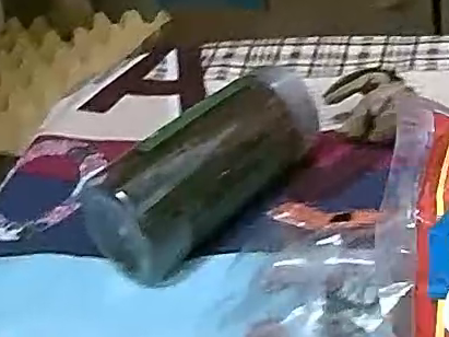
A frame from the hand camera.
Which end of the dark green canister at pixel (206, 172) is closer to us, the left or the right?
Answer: Left.
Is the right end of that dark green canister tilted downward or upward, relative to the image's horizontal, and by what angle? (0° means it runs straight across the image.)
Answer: Up by 37°.
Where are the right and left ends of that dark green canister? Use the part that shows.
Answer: (315, 92) and (101, 255)
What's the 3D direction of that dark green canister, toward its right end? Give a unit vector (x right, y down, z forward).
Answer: x=0.68, y=-0.50, z=0.53
